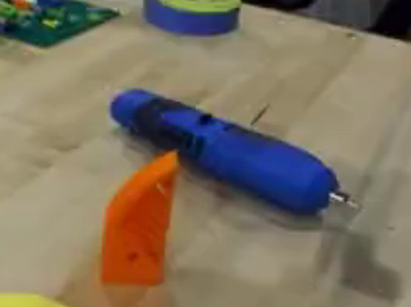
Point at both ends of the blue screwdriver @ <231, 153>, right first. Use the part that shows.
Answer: <355, 205> and <112, 102>
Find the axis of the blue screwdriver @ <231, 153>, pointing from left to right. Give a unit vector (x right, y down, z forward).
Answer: (0.80, 0.36, -0.48)
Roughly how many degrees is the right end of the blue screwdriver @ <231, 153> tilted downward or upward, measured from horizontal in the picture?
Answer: downward by 23 degrees
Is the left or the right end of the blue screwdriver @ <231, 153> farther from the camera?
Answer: the left end
